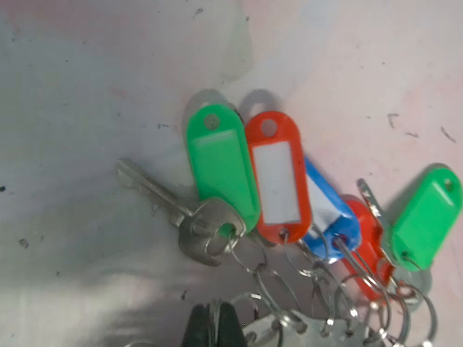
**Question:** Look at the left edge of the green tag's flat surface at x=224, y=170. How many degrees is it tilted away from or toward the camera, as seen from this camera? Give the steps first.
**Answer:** Normal (right, down, forward): [0.09, 0.18, -0.98]
Result: 4° toward the camera

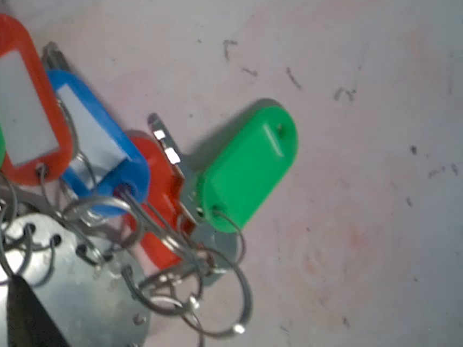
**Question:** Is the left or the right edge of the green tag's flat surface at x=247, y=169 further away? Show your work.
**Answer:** Normal (right, down, forward): [0.78, 0.19, -0.59]
Result: the right edge

